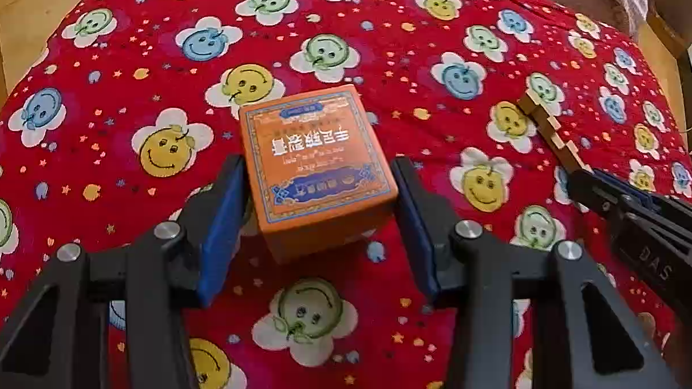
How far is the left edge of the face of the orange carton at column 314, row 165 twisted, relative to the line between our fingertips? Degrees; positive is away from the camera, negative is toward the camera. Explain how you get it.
Normal (right, down, forward): (0.09, -0.37, -0.93)
Line between the fingertips: (1.00, -0.01, 0.08)
Result: -1

